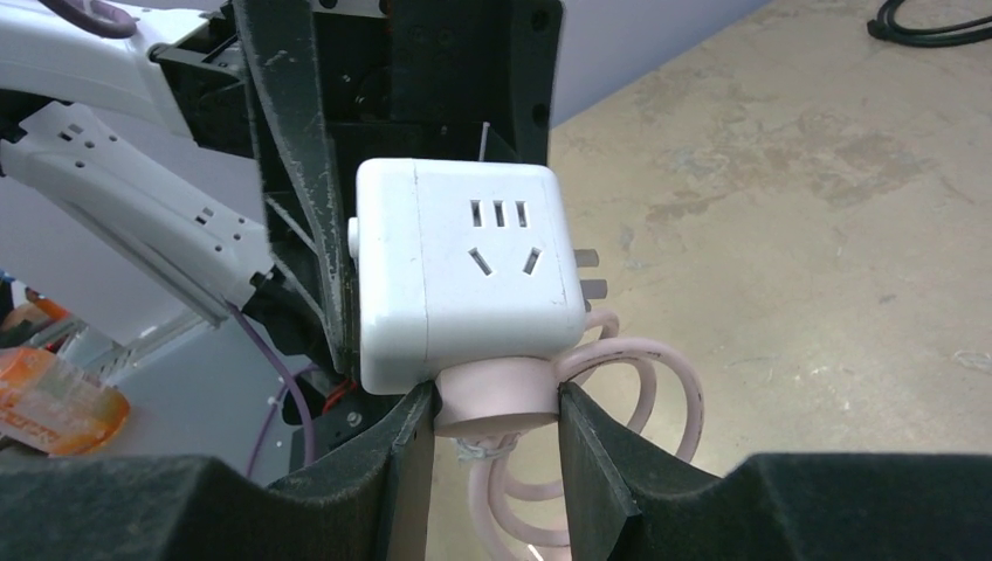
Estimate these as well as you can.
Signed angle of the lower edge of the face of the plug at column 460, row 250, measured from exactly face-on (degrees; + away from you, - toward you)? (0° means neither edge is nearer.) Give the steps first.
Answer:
Normal (right, down, forward): (0.23, -0.40, -0.89)
Result: -27
